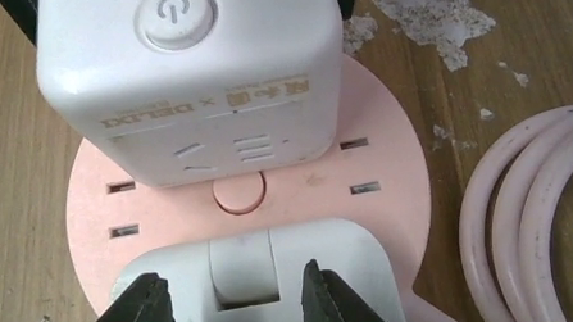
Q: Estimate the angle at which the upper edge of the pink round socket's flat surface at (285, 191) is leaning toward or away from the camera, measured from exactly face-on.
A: Away by 15°
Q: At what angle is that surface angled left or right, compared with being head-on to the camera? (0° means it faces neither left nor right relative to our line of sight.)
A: Left by 3°
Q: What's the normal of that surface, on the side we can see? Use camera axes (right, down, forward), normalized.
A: (-0.05, -0.32, -0.95)
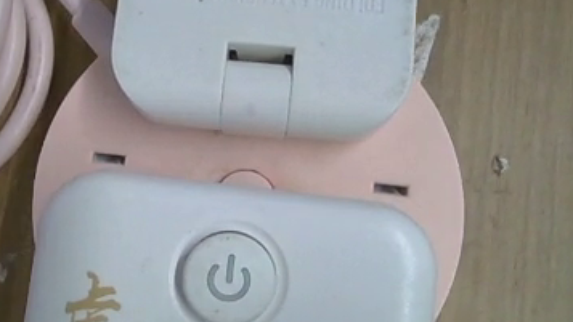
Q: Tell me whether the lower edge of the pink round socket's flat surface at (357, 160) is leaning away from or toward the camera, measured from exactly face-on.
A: Toward
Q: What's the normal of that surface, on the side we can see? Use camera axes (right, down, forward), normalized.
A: (0.11, -0.17, -0.98)
